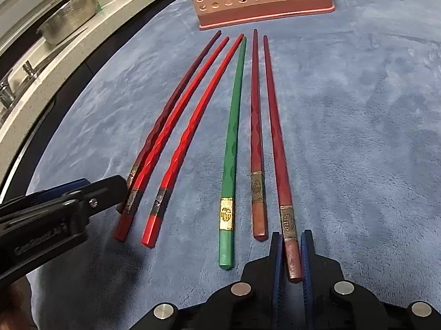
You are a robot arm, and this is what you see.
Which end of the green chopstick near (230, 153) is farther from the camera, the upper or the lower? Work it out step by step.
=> Ends: lower (226, 269); upper (244, 37)
Axis, upper to lower (right, down, forward): x=-0.08, y=0.81, z=-0.58
Result: Upper.
